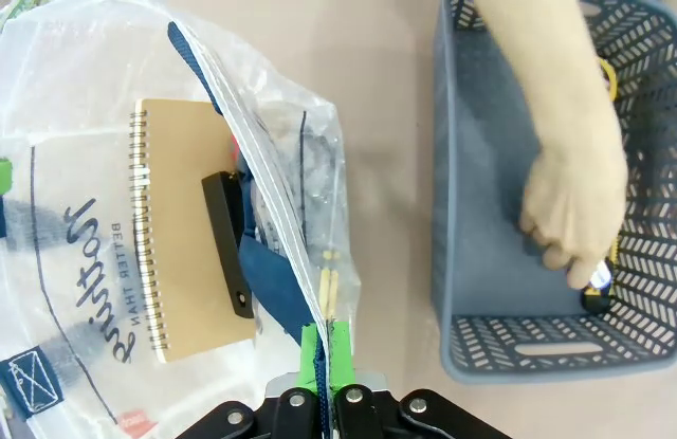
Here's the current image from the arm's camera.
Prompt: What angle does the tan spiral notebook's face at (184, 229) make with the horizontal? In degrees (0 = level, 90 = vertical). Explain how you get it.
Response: Normal (right, down, forward): x=0.69, y=-0.02, z=-0.73
Up: x=-0.09, y=0.04, z=-0.99
Result: 49°.

